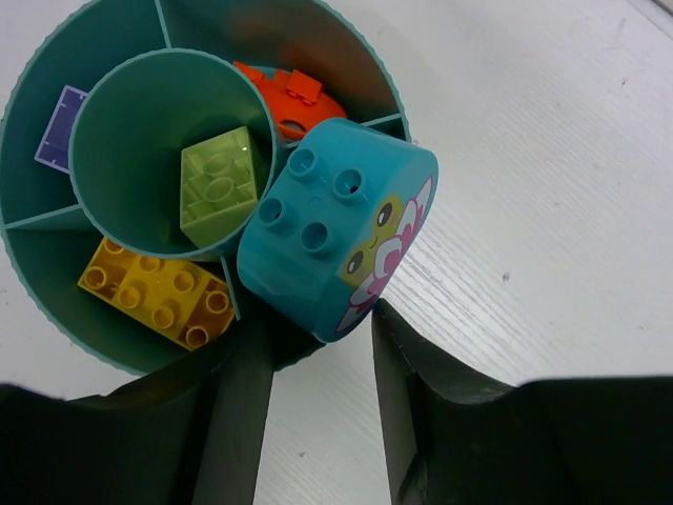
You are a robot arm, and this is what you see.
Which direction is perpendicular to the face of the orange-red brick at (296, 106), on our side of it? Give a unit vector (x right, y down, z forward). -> [0.25, -0.38, -0.89]
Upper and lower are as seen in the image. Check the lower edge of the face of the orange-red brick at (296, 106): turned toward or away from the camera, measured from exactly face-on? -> Toward.
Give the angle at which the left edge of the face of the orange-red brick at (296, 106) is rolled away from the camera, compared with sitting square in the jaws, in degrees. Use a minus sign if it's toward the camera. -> -15
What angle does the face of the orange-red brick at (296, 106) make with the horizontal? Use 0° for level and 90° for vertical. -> 26 degrees.
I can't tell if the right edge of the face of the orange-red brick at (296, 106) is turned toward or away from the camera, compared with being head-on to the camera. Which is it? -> Away.
